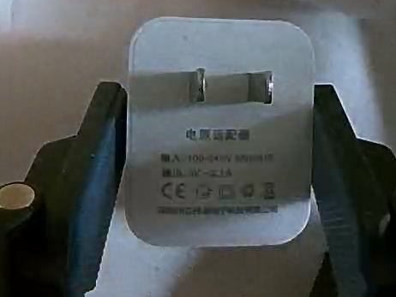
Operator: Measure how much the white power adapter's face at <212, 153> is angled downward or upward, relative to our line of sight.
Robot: Downward by 11°
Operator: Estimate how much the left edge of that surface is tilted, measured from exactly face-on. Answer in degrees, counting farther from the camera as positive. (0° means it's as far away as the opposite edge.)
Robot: -6
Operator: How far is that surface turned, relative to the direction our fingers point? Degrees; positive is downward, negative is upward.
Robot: -24
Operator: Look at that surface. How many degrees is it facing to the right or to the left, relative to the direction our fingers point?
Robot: To the right by 5°
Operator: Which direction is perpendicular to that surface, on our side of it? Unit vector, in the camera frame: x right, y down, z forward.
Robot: [0.07, 0.18, -0.98]
